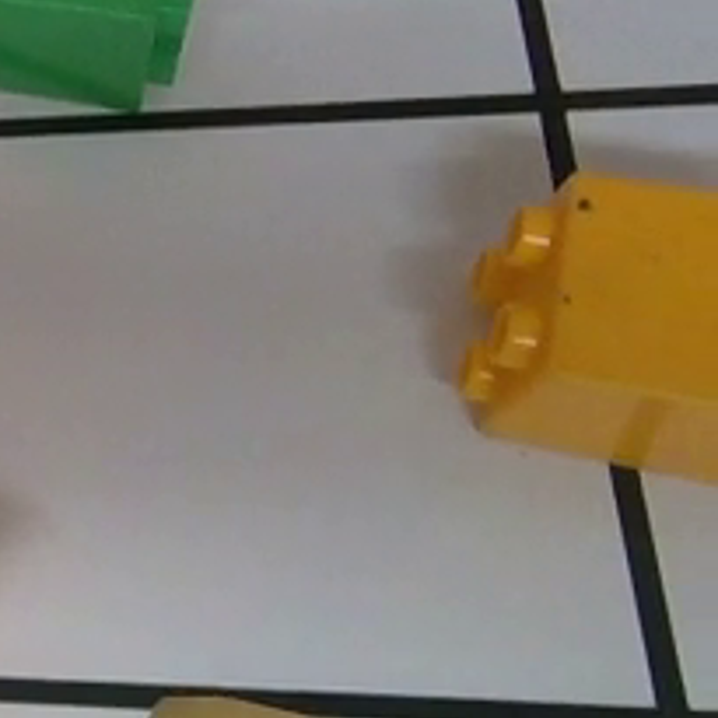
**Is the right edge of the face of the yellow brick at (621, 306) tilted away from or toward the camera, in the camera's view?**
away from the camera

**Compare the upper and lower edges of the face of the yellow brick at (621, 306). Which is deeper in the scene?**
the upper edge

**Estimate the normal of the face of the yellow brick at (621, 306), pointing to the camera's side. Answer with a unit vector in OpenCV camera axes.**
x=0.16, y=-0.30, z=-0.94

